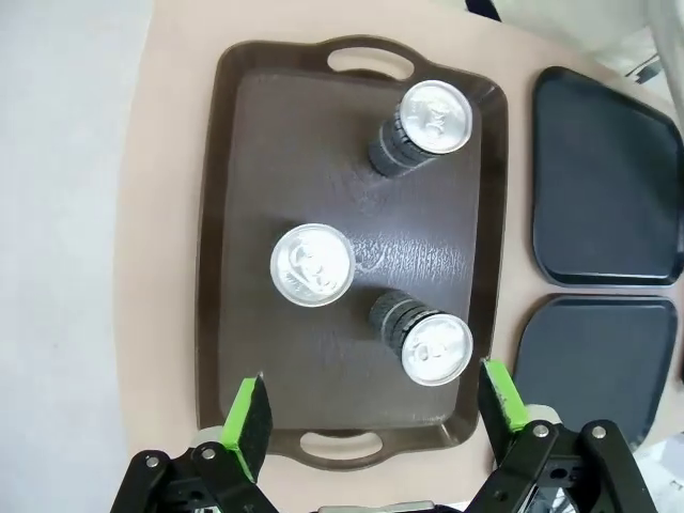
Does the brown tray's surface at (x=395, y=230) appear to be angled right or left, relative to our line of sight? Right.
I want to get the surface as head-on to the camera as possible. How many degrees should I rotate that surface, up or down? Turn it 1° up.
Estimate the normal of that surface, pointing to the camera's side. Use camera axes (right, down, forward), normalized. [0.15, 0.08, -0.99]
